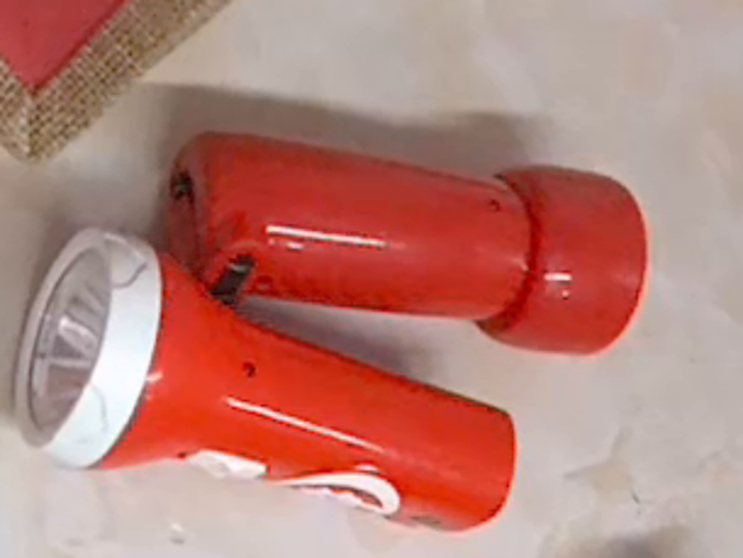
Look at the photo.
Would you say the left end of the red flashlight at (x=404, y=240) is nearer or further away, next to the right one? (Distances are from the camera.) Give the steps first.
Ends: left (x=166, y=199); right (x=644, y=281)
Axis, right to left (right, down, forward): x=-0.87, y=-0.13, z=-0.48
Result: Nearer.
